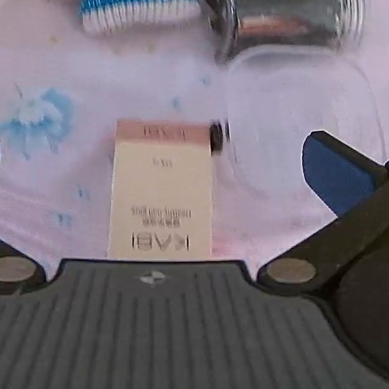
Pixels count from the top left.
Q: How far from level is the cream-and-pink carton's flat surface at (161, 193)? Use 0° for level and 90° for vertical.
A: 1°
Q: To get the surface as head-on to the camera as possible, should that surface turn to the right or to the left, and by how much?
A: turn it 6° left
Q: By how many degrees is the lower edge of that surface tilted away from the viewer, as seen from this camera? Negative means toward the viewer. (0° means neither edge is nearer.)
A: -14
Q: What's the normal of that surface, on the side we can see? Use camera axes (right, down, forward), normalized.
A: (0.17, -0.24, -0.95)
